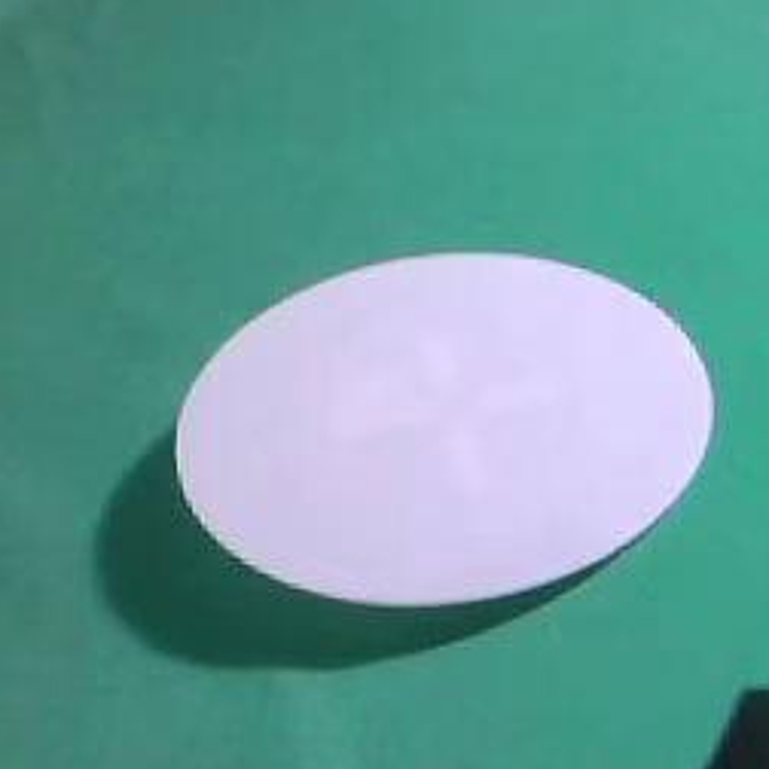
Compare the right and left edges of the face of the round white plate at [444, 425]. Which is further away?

the left edge

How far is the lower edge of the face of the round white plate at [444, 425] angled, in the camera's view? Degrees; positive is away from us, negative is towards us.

-48

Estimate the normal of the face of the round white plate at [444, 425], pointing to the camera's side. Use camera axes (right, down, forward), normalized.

(-0.16, -0.76, -0.63)

